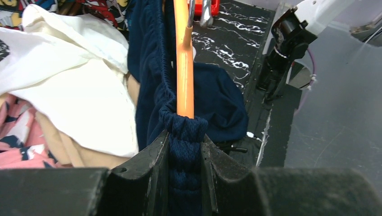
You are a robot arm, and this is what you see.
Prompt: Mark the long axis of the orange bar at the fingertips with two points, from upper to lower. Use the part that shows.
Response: [180, 0] and [186, 118]

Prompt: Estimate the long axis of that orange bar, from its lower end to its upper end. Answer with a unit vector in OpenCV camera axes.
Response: x=-0.06, y=-0.96, z=0.28

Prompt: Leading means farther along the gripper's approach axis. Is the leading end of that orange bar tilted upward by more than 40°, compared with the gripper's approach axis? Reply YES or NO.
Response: NO

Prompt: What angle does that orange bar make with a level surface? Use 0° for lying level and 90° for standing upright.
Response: 11°

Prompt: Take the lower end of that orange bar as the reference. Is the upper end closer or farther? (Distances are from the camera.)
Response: Farther

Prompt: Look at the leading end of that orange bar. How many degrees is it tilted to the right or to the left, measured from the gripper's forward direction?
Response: 4° left

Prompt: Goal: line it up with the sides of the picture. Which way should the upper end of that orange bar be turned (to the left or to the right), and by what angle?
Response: Turn it 3° right

